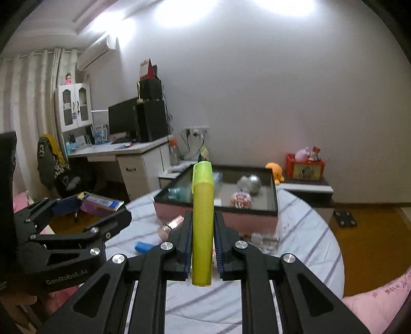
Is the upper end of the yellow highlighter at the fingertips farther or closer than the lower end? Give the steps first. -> Ends: upper 203,161; lower 201,286
Axis, lower to upper (right, down, forward): [0.01, -0.84, 0.54]
Result: Farther
